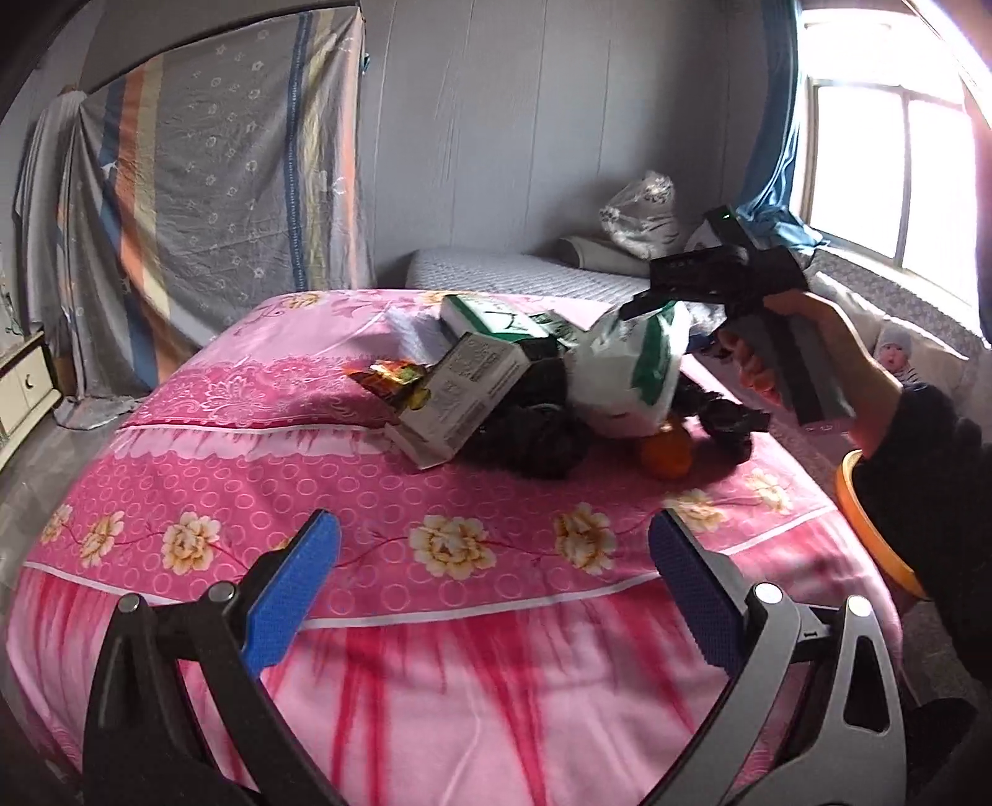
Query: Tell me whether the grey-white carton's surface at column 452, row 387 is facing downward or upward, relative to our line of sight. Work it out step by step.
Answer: Normal (right, down, forward): (-0.46, -0.59, -0.66)
Result: Up
